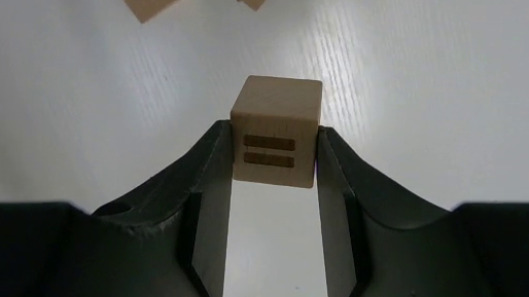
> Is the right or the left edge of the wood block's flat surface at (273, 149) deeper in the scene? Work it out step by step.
Normal (right, down, forward): (-0.18, 0.58, -0.79)
Result: left
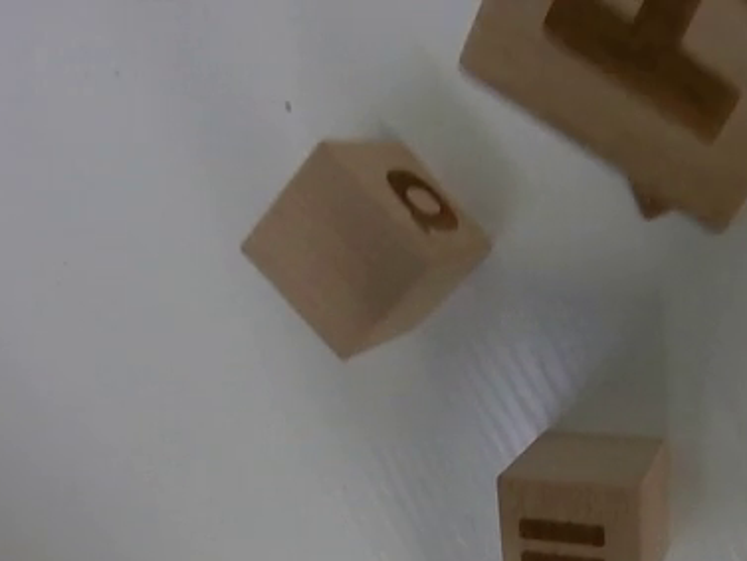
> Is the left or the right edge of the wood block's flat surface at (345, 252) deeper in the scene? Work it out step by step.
Normal (right, down, forward): (-0.49, 0.13, -0.86)
Result: left
